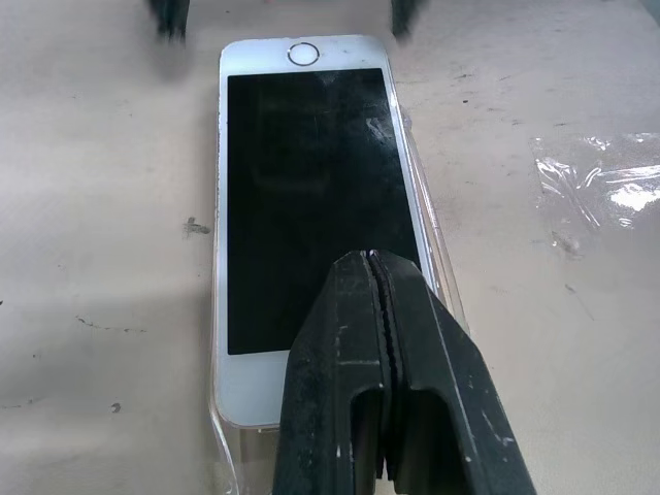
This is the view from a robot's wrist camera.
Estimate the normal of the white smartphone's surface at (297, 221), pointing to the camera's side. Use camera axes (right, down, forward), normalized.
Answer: (0.09, -0.42, -0.90)
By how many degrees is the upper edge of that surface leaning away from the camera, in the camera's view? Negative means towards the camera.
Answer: 29
